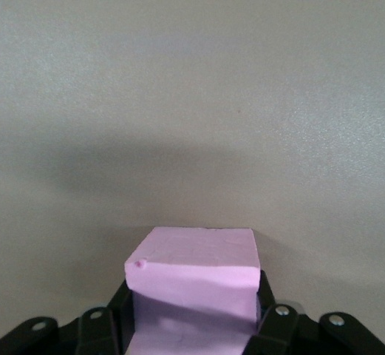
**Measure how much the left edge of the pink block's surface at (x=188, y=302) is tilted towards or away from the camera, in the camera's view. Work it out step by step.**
Normal (right, down, forward): [-0.13, 0.18, -0.97]
Result: 9° away

